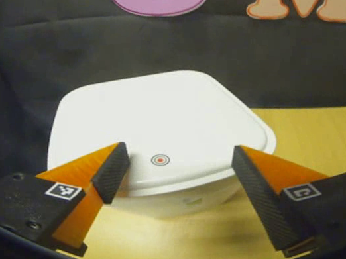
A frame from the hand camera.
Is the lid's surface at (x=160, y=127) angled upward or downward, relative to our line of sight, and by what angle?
upward by 43 degrees
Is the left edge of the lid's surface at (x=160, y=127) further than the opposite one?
yes
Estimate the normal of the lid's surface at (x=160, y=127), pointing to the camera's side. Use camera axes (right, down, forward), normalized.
(-0.10, -0.66, -0.74)
